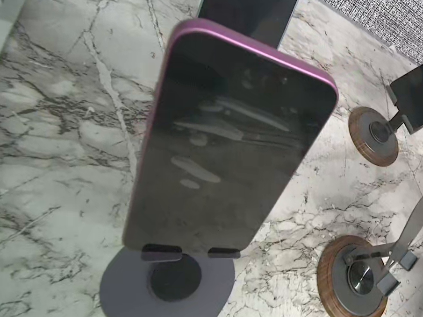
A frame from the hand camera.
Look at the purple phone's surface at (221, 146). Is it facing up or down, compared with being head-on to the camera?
down
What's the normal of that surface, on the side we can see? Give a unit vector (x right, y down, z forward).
x=-0.02, y=0.73, z=-0.68
